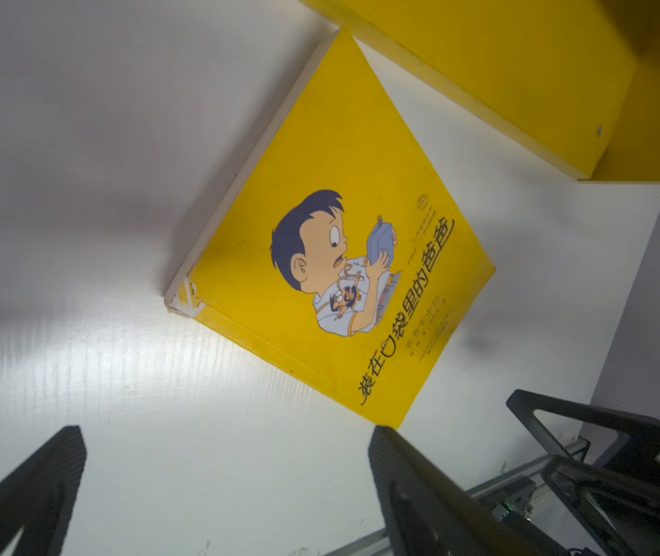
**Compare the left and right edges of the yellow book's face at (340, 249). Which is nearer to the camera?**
the left edge

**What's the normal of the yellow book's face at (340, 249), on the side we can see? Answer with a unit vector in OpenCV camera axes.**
[0.67, 0.26, -0.70]

